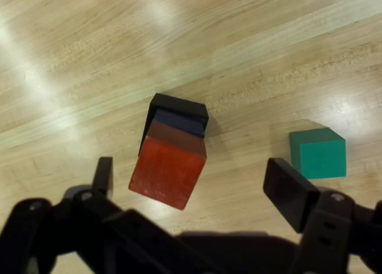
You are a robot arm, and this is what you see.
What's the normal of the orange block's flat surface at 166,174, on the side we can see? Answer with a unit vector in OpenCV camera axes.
(-0.02, 0.29, -0.96)

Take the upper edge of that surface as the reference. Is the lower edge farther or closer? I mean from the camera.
farther

